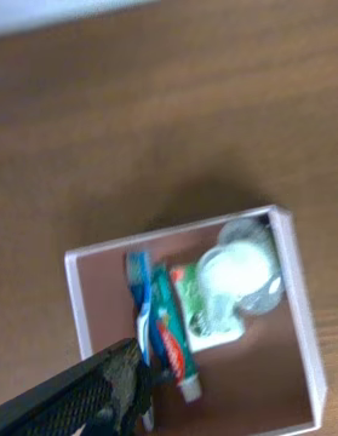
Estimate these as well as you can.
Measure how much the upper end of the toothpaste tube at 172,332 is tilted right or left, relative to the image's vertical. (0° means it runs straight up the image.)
left by 16 deg
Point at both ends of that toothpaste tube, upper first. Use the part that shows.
153,265 and 191,401
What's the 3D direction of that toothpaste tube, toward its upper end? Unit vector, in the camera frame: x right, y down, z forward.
(-0.25, -0.94, 0.23)
